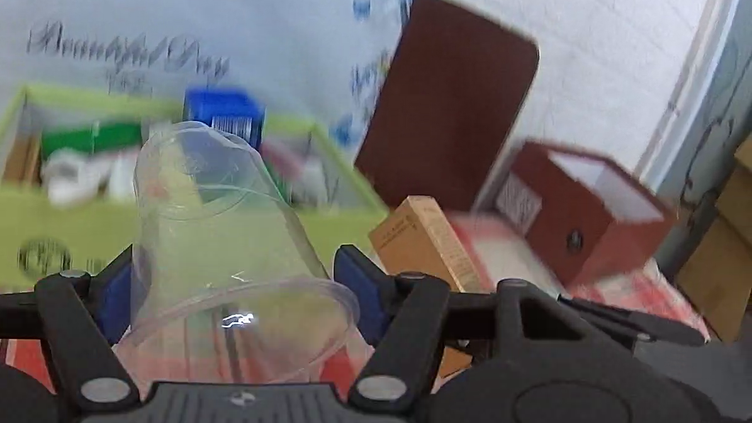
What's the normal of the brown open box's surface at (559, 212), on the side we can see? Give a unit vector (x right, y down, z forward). x=-0.81, y=-0.03, z=-0.58
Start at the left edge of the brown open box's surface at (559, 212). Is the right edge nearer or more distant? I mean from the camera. nearer
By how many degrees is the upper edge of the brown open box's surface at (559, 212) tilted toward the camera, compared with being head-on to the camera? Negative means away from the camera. 0
